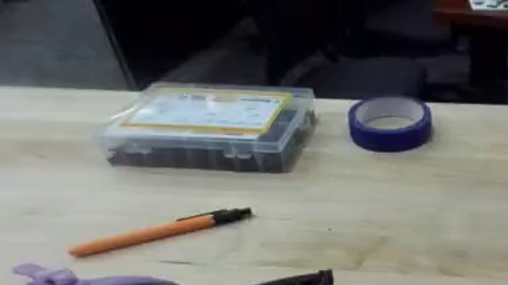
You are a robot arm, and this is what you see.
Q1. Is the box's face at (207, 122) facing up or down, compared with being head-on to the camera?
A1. up

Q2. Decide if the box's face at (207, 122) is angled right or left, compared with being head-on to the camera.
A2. left

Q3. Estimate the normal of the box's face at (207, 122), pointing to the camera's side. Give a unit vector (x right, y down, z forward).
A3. x=-0.18, y=-0.85, z=-0.49

